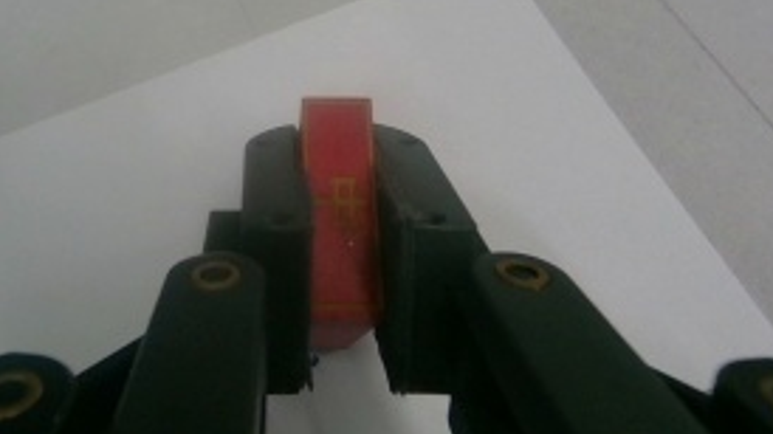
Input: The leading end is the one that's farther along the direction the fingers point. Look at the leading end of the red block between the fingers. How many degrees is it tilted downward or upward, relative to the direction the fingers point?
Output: 48 degrees up.
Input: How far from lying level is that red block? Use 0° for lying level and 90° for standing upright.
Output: 1 degree.
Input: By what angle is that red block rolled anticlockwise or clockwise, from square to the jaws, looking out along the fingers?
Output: 1 degree anticlockwise.
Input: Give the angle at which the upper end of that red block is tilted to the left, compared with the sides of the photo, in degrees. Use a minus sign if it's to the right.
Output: 4
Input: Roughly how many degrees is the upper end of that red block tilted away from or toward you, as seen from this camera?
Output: 17 degrees away.
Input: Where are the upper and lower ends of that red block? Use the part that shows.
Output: <336, 98> and <352, 348>
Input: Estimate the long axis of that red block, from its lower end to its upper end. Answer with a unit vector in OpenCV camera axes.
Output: (-0.08, -0.96, 0.28)
